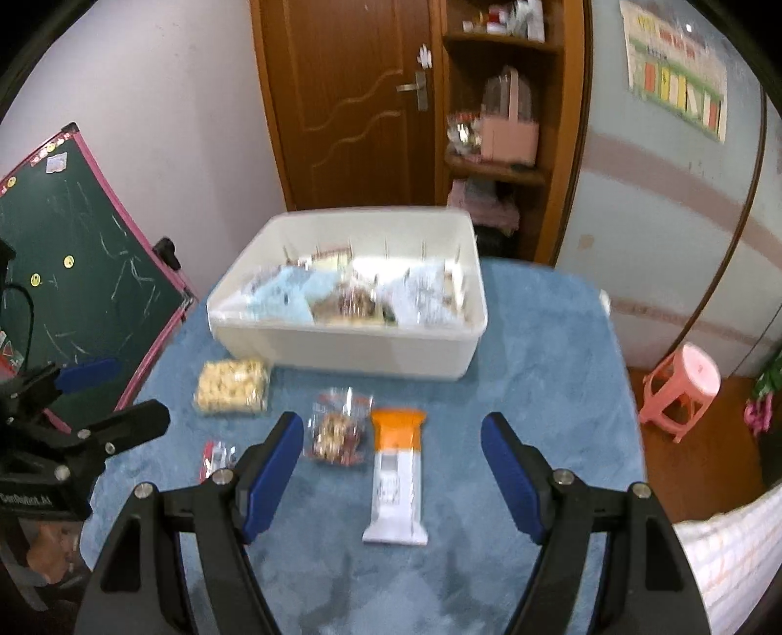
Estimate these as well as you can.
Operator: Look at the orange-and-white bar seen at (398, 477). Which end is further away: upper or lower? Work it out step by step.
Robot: Ends: upper (399, 408); lower (396, 546)
Axis, lower to upper (right, down, forward): x=0.03, y=-0.72, z=0.69
Result: upper
